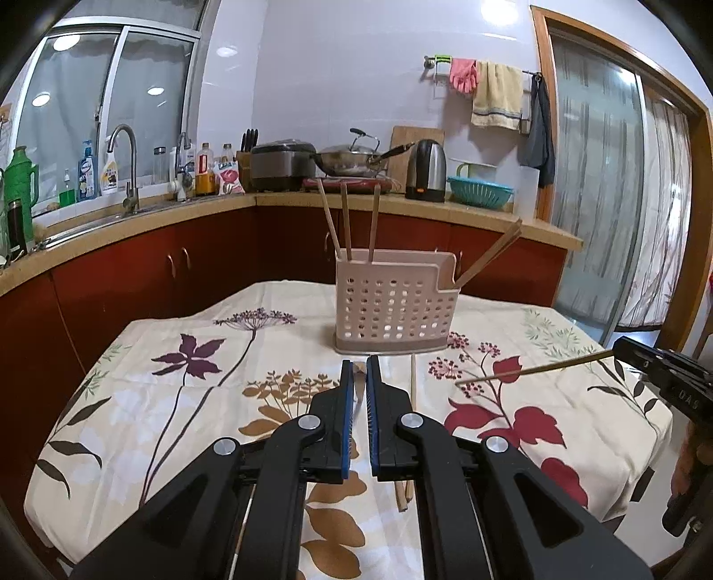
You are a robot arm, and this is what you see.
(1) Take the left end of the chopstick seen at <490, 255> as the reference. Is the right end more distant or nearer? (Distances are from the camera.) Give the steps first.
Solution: Ends: right <524, 222>; left <454, 287>
Axis, left to right (right, down, forward): [0.49, -0.60, -0.63]
Result: nearer
